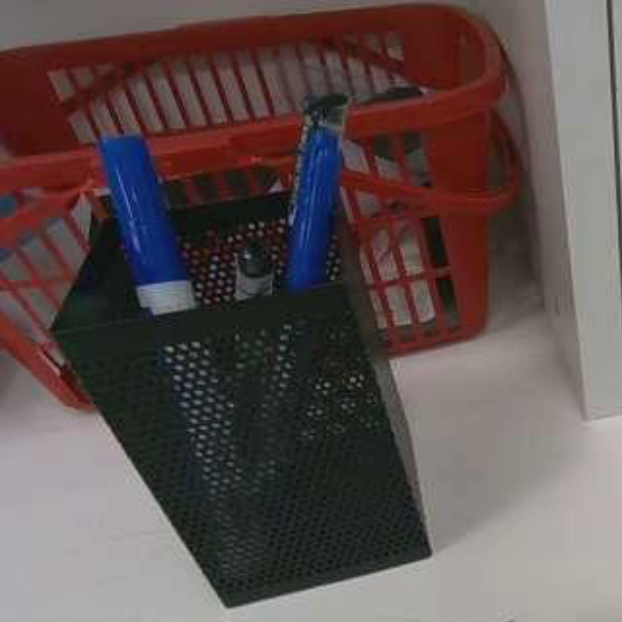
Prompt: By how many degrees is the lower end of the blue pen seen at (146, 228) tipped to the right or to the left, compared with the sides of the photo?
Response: Right by 16 degrees

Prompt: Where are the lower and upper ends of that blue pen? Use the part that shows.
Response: (170, 312) and (119, 136)

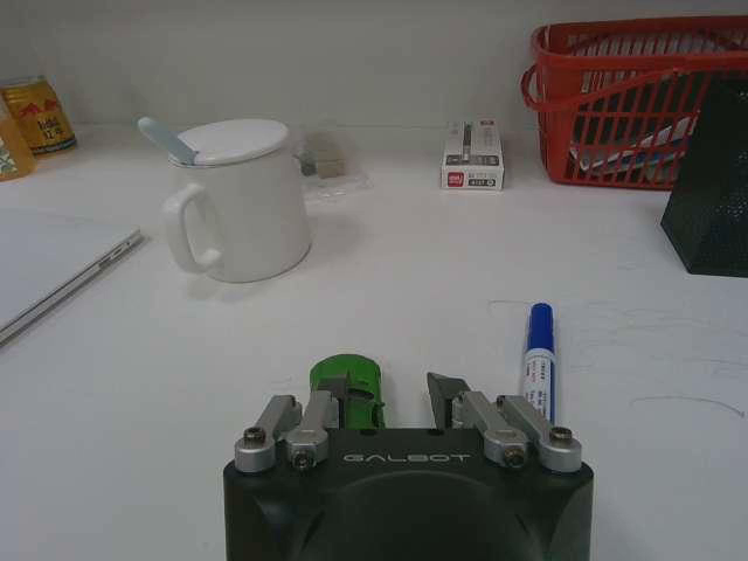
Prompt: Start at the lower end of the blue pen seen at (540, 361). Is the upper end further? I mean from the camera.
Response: Yep

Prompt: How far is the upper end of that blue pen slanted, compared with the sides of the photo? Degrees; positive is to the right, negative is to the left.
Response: 0

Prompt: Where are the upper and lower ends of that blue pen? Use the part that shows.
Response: (540, 303) and (539, 422)

